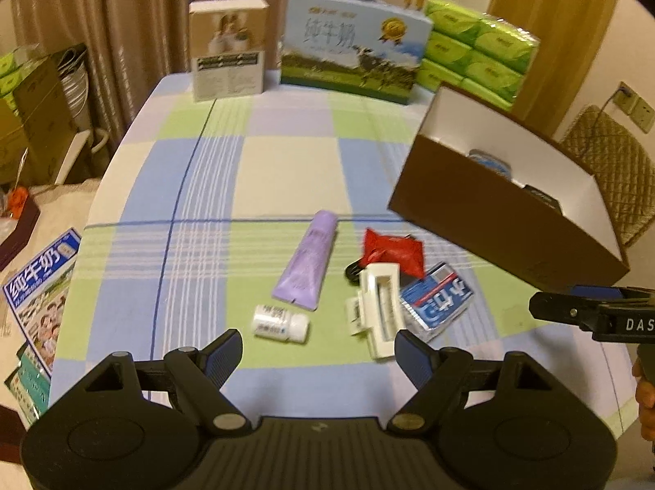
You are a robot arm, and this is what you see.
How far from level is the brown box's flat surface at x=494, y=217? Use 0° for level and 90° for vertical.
89 degrees.

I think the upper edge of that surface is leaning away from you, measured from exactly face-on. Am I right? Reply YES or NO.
NO

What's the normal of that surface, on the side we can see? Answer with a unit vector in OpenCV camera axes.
(-0.43, 0.69, -0.59)

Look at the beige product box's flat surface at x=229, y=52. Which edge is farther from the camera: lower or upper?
Lower.

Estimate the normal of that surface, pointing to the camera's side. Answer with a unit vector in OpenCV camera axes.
(0.35, 0.78, -0.51)

